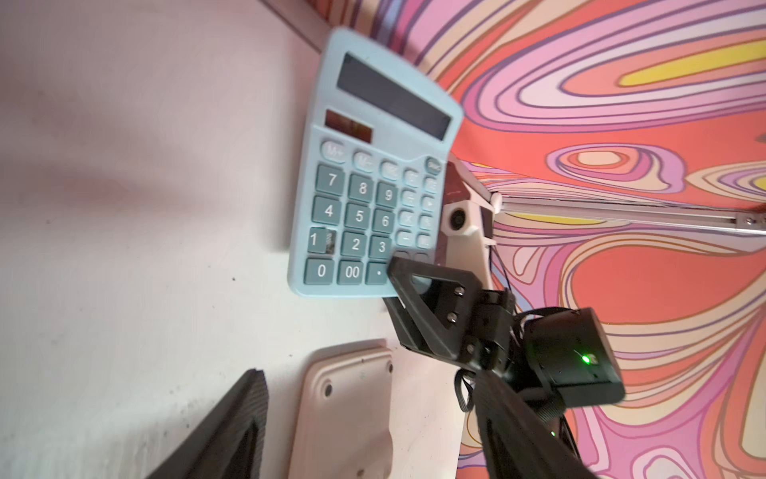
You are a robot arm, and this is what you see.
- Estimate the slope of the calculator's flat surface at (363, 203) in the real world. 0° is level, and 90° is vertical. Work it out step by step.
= Normal (right, down, forward): [0.63, 0.15, -0.76]
Up: [0.82, 0.13, -0.56]
Result: 16°.
